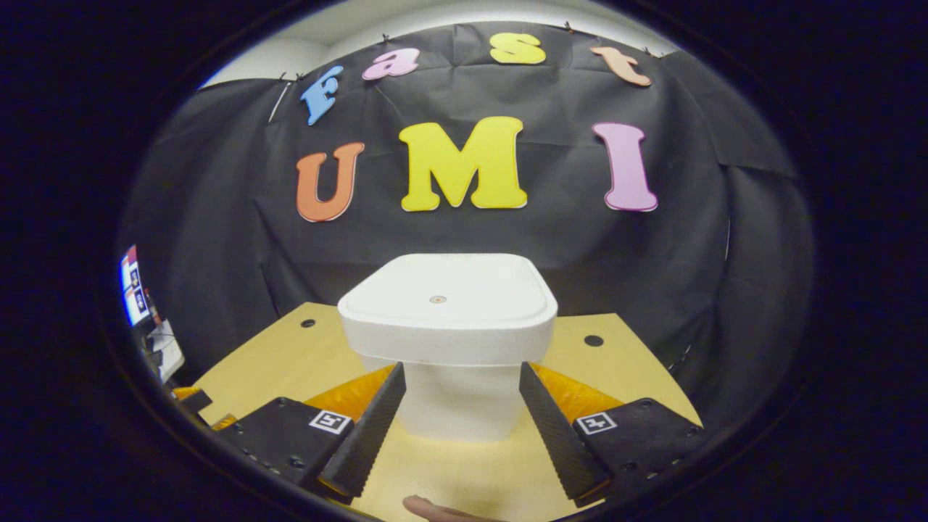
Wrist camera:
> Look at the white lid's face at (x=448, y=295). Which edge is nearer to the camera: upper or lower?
The lower edge.
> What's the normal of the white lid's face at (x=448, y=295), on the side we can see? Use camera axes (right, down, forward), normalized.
x=-0.02, y=-0.95, z=-0.30
